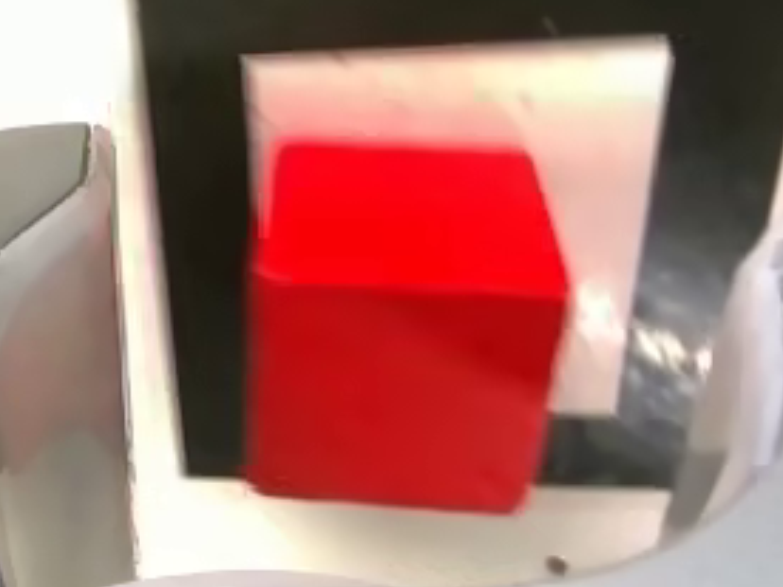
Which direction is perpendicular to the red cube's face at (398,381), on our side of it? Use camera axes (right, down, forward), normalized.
[0.03, 0.60, -0.80]
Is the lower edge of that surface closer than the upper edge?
No
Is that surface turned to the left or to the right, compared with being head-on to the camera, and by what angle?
Right by 2 deg
